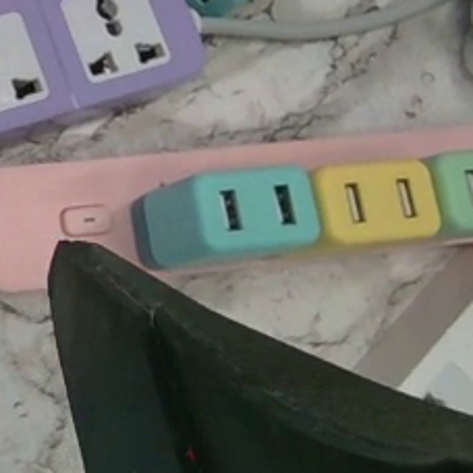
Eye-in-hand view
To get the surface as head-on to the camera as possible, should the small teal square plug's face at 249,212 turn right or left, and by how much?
turn it left by 31 deg
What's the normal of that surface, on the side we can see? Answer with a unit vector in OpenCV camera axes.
(0.50, -0.16, -0.85)
